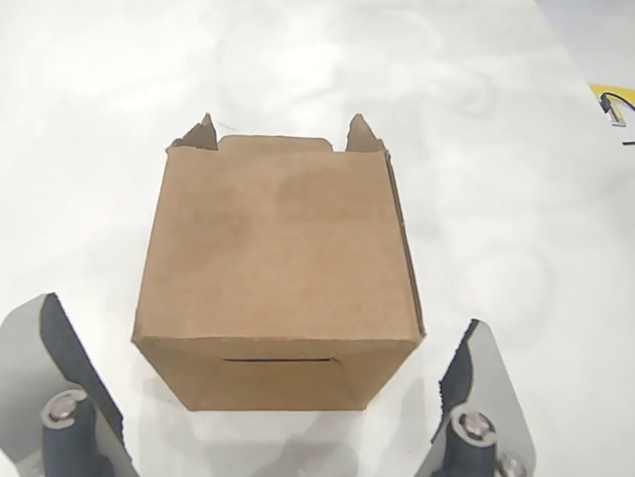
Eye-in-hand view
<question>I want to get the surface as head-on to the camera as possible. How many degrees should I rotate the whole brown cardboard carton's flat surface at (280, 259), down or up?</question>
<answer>turn it down by 36 degrees</answer>
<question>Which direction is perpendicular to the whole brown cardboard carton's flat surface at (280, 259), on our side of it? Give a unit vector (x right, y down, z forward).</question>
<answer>(0.09, -0.63, -0.77)</answer>
